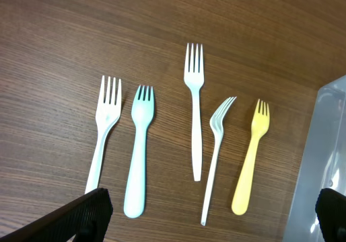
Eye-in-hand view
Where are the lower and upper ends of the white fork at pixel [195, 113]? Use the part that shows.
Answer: [198, 181] and [193, 44]
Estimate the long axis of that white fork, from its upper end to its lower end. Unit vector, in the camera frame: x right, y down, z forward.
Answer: x=0.01, y=0.98, z=-0.19
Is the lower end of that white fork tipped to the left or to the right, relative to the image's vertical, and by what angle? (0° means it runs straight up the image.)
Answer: 2 degrees right
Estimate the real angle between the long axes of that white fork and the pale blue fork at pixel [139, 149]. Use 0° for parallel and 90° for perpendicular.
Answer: 6 degrees
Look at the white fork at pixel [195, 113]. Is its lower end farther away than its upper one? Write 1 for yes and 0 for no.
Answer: 0
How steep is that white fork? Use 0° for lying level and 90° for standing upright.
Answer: 1 degree
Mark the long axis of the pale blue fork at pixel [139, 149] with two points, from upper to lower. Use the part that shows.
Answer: [146, 86] and [133, 218]
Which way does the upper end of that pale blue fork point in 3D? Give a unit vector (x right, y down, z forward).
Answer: x=0.08, y=-0.99, z=0.14
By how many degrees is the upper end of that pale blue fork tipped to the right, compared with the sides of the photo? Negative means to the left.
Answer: 6
